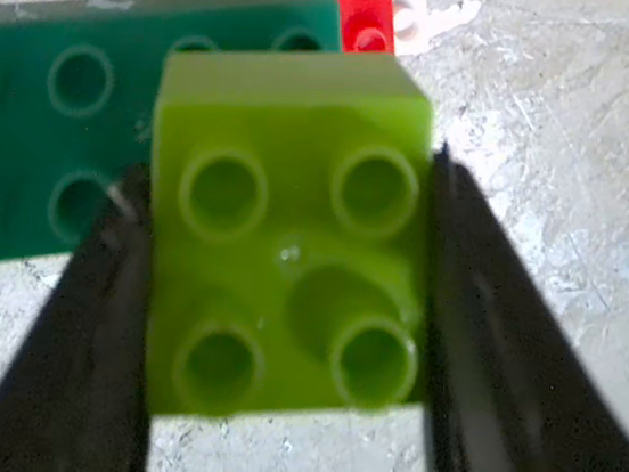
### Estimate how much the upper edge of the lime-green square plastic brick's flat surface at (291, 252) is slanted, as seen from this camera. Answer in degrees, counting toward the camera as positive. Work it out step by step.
Normal (right, down, forward): x=0.08, y=0.40, z=-0.91
Result: 24

